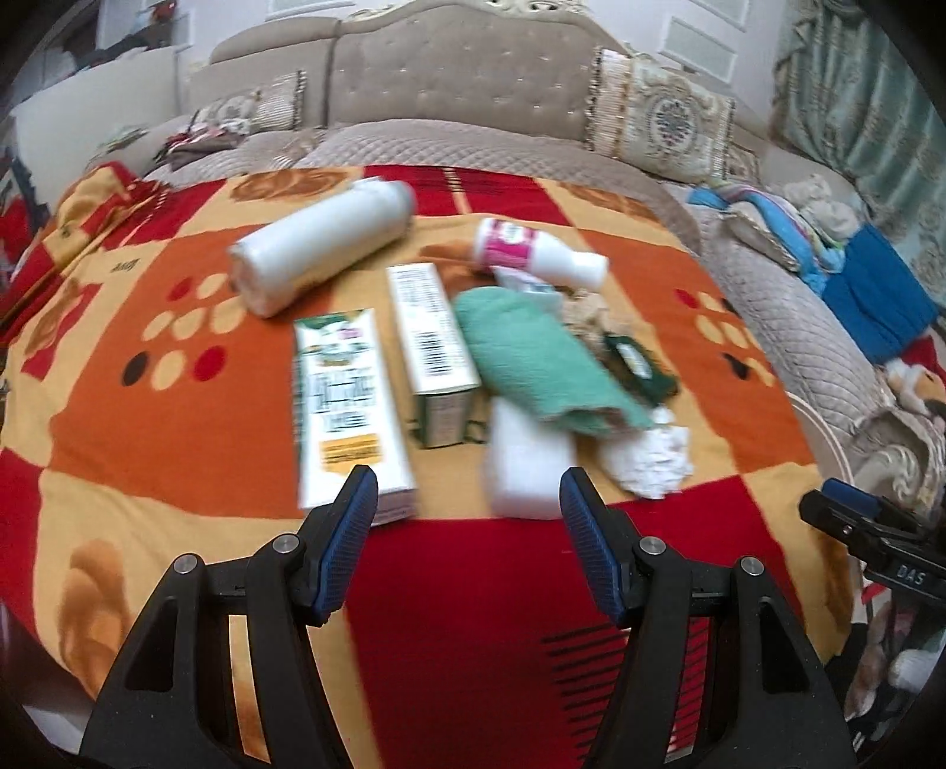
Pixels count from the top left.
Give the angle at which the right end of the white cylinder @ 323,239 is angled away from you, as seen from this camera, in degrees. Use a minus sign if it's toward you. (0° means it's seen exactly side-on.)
35
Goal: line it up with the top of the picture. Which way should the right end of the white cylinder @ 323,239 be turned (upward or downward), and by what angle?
turn it 29 degrees down
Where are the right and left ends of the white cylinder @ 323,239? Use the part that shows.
414,194 and 238,292
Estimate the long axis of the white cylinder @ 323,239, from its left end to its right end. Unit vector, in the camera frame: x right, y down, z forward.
x=0.51, y=-0.63, z=0.59
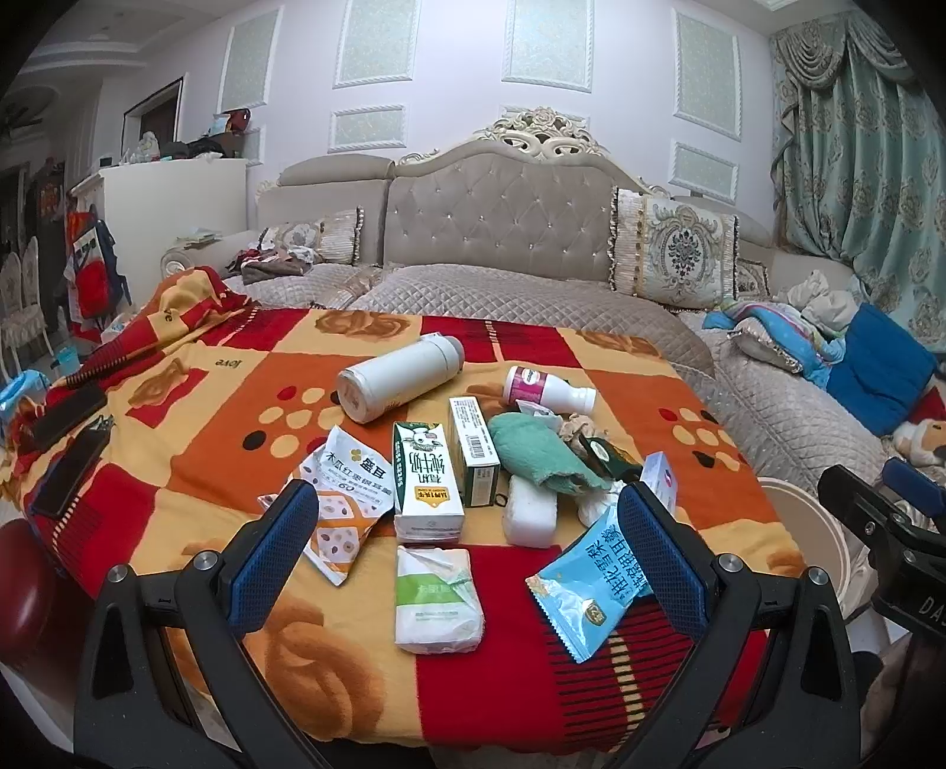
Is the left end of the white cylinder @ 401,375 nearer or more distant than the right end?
nearer
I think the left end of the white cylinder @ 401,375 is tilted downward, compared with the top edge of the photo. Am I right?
yes
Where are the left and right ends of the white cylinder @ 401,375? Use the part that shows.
342,407 and 461,344
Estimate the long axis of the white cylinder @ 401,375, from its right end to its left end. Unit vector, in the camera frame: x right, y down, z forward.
x=-0.60, y=0.39, z=-0.70
